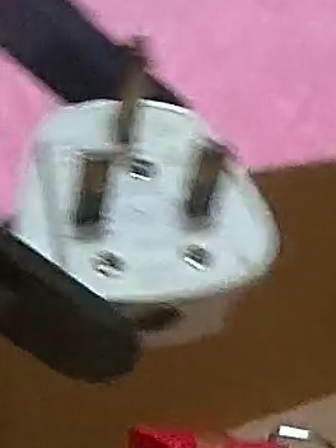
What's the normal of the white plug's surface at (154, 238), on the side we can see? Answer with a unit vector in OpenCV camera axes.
x=0.33, y=-0.26, z=-0.91
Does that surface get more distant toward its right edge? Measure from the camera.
Yes
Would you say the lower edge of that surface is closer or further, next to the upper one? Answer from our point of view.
Closer
